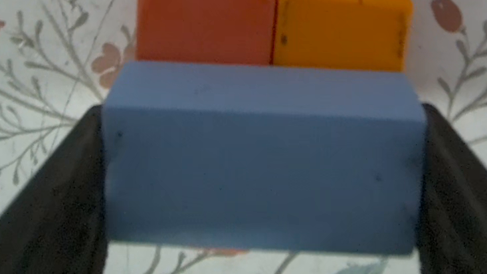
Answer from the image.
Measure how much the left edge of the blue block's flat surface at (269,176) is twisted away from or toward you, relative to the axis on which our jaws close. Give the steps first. Normal (right, down, forward): [-0.03, 0.58, -0.81]
Line between the fingertips: [1.00, 0.00, -0.03]
Result: 0°.
